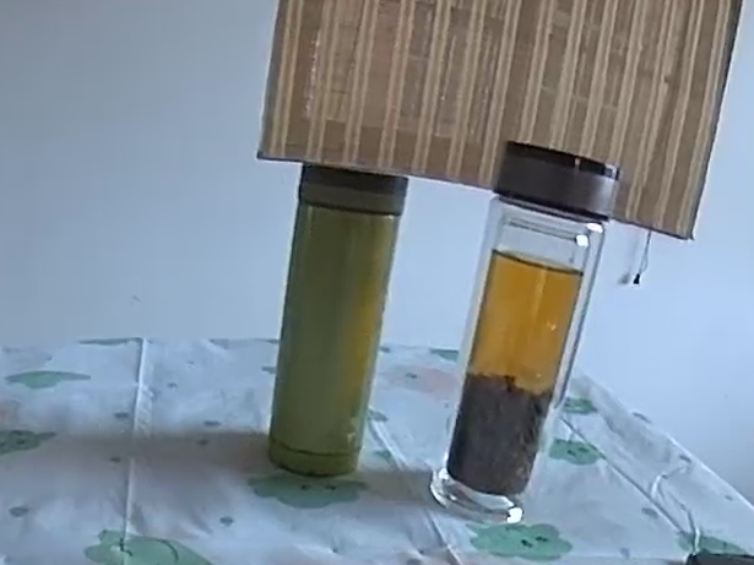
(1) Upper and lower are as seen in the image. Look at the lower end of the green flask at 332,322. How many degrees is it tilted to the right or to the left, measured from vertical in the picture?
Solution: 9 deg to the left
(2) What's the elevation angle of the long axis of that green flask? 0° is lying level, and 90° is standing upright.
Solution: 88 deg
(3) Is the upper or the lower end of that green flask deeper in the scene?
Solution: the lower end
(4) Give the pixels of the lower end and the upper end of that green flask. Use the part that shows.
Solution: 309,476 and 356,169
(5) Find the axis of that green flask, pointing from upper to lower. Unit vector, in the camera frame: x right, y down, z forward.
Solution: [-0.16, 0.97, 0.15]
